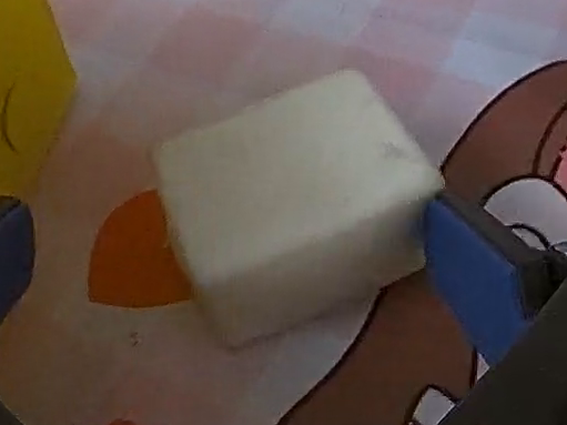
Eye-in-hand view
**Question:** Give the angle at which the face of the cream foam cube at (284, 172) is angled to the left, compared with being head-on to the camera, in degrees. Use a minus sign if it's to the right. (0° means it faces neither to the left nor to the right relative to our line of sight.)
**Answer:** 8

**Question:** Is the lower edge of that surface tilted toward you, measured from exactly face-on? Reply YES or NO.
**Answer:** YES

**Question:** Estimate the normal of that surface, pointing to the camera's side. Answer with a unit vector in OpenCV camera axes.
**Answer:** x=-0.11, y=-0.53, z=-0.84

